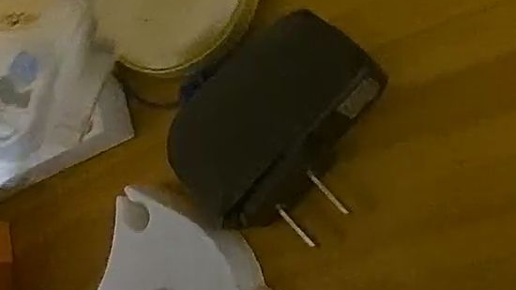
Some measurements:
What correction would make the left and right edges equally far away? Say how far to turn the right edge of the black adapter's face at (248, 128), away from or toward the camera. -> turn it away from the camera by 27 deg
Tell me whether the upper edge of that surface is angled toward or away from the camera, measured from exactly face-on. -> away
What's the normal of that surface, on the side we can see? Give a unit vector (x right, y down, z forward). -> (-0.43, -0.17, -0.89)
